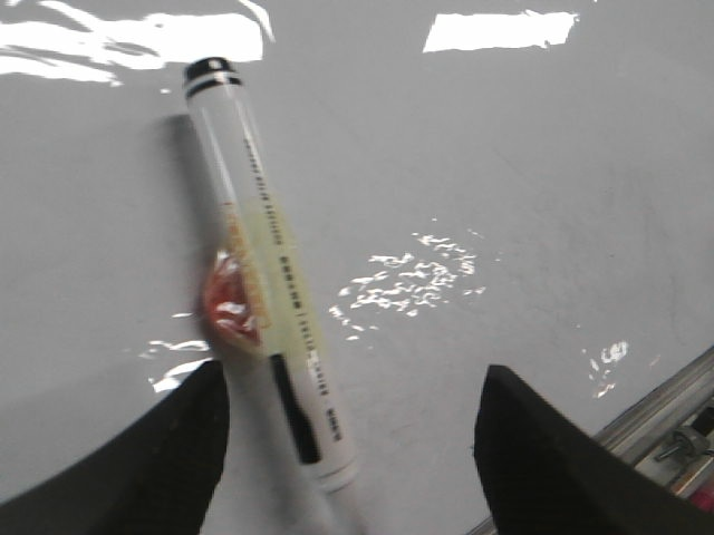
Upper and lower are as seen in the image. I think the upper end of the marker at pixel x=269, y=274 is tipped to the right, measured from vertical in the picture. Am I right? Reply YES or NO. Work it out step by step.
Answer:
Ends: upper x=201, y=60; lower x=336, y=490
Result: NO
